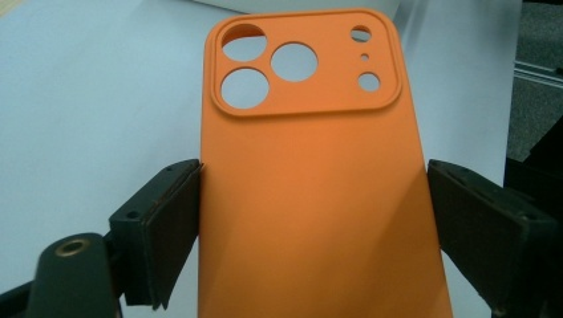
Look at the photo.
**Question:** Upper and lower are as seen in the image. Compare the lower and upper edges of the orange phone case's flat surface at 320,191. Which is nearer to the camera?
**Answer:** the lower edge

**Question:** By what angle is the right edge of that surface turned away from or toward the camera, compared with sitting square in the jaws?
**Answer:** toward the camera by 1 degree

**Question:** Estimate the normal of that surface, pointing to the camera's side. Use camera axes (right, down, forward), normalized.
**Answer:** x=-0.01, y=-0.28, z=-0.96

